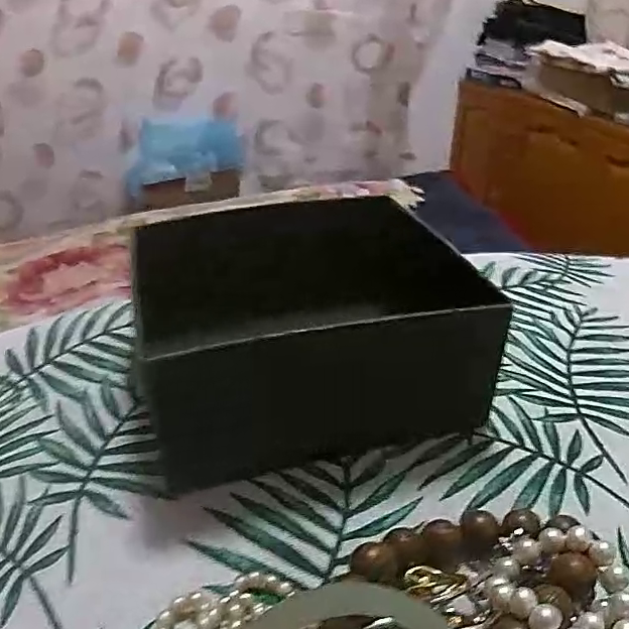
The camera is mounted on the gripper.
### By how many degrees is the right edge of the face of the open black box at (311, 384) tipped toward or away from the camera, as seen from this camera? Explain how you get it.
Normal (right, down, forward): (0.27, 0.46, -0.84)
Result: 19° away from the camera

